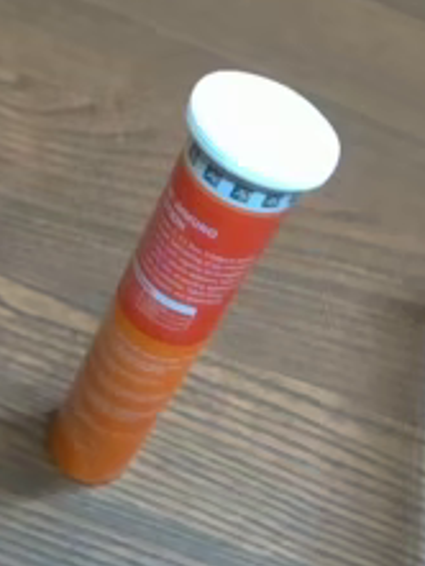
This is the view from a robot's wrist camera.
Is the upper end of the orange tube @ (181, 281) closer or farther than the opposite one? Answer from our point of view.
Closer
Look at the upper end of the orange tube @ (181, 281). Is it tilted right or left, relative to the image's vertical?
Right
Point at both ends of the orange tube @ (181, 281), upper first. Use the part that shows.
(286, 88) and (72, 477)
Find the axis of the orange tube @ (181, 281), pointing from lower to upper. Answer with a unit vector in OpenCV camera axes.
(0.37, -0.62, -0.70)
